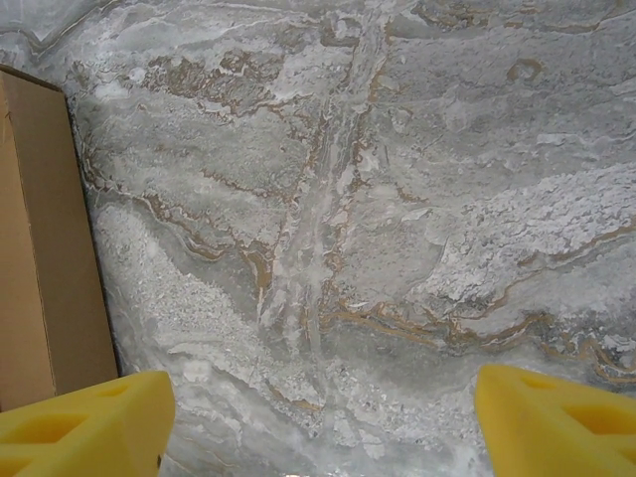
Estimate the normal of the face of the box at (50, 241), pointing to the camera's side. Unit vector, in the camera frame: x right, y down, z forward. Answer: x=0.89, y=-0.33, z=-0.31
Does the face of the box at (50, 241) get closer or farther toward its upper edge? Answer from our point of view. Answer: Farther.
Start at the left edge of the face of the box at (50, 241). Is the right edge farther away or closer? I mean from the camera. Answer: Farther away.
